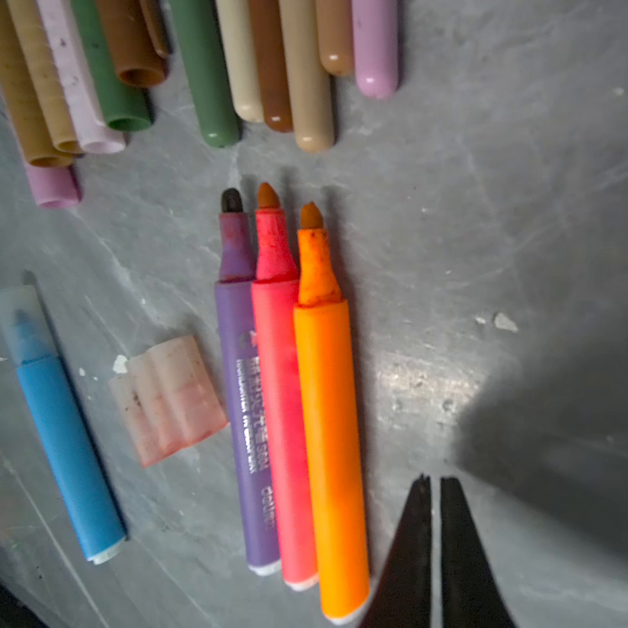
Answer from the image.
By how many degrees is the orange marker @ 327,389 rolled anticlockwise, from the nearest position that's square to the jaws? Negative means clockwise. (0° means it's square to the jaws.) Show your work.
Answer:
Ends: upper 312,202; lower 347,622
Axis, lower to upper (right, down, forward): x=-0.09, y=-0.97, z=-0.21
Fingers: x=0.25, y=-0.51, z=0.82
Result: 2
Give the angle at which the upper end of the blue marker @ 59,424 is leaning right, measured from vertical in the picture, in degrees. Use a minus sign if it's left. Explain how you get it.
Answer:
Ends: upper 8,288; lower 109,558
Result: -20
